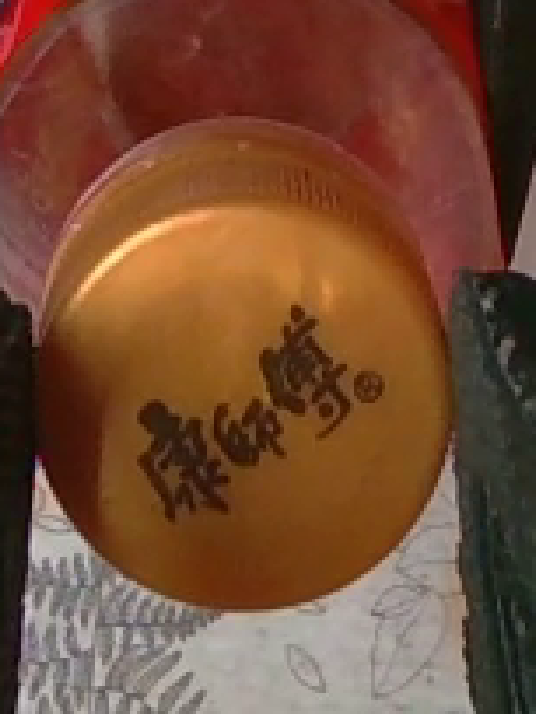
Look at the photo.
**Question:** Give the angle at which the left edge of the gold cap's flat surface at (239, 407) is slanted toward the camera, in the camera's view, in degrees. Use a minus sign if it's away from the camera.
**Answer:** 1

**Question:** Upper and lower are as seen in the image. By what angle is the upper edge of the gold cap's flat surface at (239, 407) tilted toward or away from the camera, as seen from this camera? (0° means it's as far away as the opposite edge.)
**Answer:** Toward by 22 degrees

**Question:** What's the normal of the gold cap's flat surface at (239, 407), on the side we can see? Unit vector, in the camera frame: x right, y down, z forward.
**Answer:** x=0.03, y=0.35, z=-0.94

